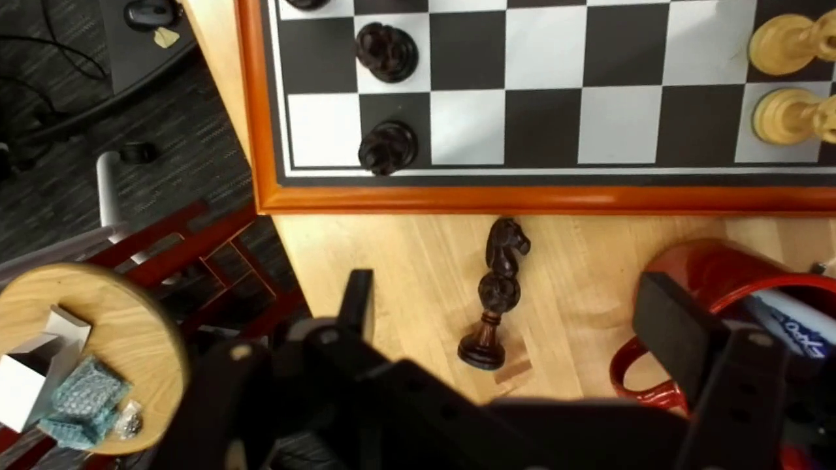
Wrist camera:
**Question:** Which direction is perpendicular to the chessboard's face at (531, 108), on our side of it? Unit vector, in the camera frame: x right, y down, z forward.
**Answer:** (-0.10, 0.27, -0.96)

